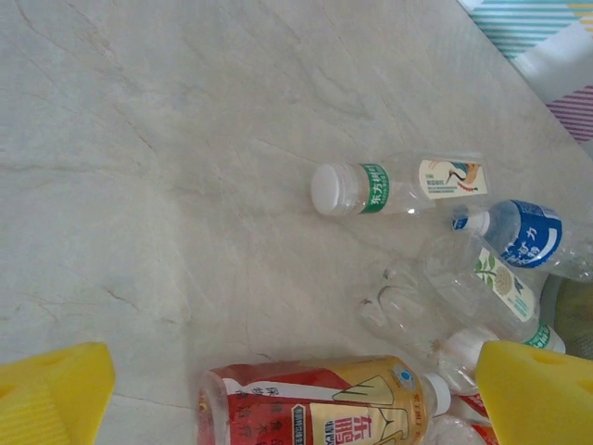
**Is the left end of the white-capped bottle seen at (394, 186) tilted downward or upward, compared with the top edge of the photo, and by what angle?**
6 deg down.

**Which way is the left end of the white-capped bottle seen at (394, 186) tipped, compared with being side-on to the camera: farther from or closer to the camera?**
Closer.

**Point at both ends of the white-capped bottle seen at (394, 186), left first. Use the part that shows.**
(311, 195) and (487, 176)

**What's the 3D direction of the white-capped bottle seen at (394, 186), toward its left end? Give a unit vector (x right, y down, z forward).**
(-0.94, 0.12, -0.33)

